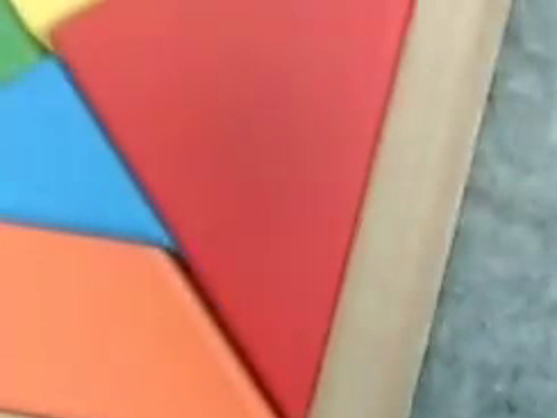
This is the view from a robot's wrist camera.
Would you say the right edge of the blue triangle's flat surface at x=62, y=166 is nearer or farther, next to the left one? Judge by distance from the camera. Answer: Nearer.
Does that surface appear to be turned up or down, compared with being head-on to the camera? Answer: Up.
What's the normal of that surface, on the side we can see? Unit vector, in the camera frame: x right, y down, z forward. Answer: x=-0.42, y=-0.40, z=-0.81
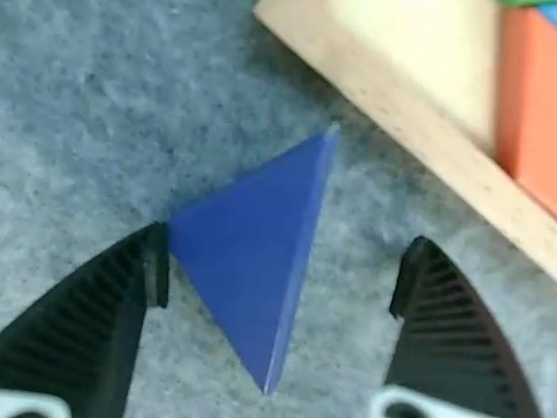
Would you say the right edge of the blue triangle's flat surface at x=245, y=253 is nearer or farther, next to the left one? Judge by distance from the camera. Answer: Nearer.
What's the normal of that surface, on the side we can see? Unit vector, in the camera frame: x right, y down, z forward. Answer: x=-0.48, y=0.31, z=-0.83
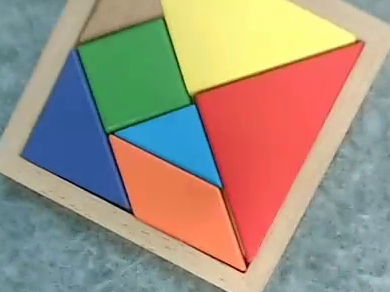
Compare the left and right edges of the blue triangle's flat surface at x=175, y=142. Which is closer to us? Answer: Right.
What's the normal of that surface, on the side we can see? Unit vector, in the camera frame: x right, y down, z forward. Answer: x=-0.19, y=-0.15, z=-0.97
